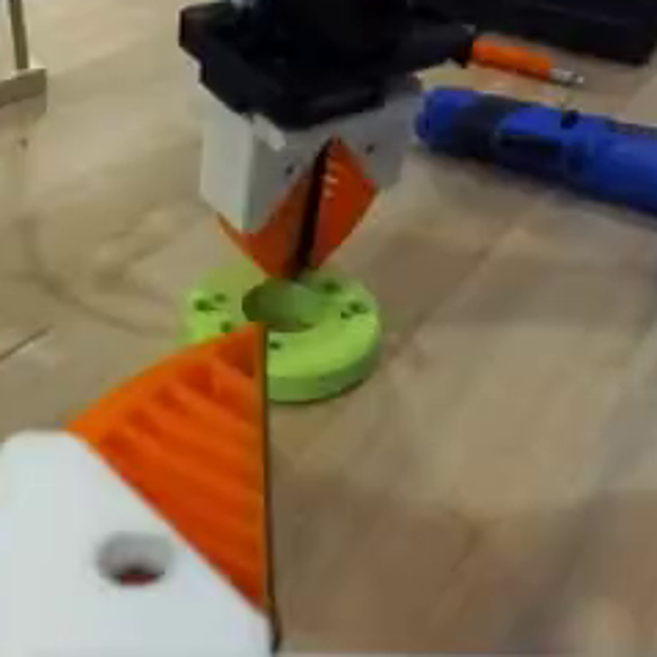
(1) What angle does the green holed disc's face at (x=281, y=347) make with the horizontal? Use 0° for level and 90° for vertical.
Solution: 1°
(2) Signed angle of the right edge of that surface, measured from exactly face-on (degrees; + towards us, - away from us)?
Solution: -7
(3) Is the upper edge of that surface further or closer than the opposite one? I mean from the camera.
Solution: further
